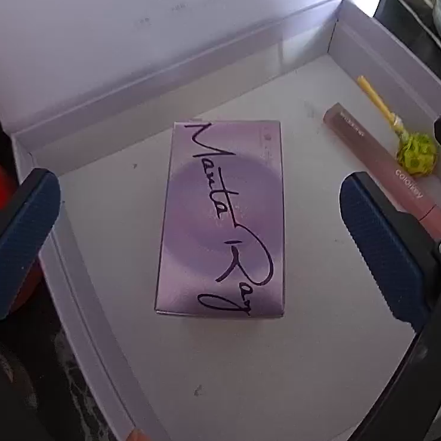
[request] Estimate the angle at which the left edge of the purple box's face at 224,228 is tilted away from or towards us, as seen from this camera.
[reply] 0°
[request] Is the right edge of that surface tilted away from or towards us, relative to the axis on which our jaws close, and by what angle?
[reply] 5° towards
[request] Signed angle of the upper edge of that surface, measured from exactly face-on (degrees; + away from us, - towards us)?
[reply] 14
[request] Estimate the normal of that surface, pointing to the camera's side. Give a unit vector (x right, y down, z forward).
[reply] [-0.01, -0.26, -0.97]
